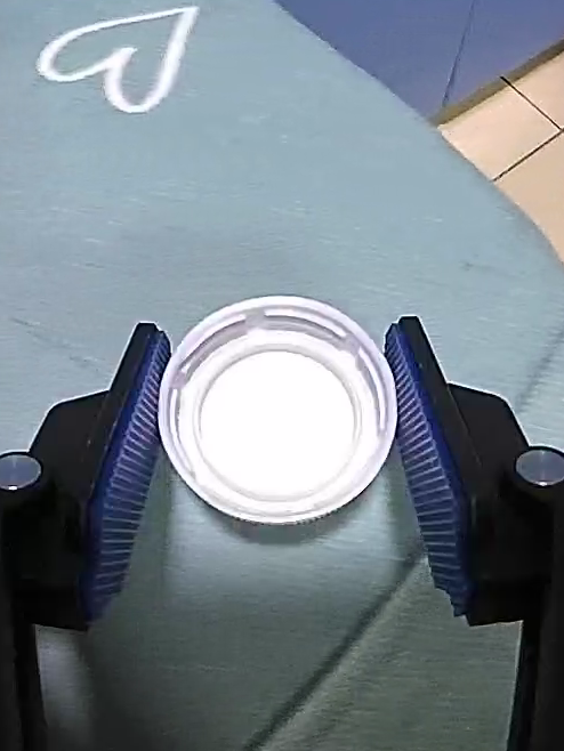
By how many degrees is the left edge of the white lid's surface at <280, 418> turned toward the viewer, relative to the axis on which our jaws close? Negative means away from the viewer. -1
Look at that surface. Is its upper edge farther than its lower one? yes
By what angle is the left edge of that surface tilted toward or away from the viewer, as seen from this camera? 0 deg
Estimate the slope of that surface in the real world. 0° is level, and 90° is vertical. 7 deg
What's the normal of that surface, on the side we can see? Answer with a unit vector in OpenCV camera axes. x=-0.01, y=-0.26, z=-0.97
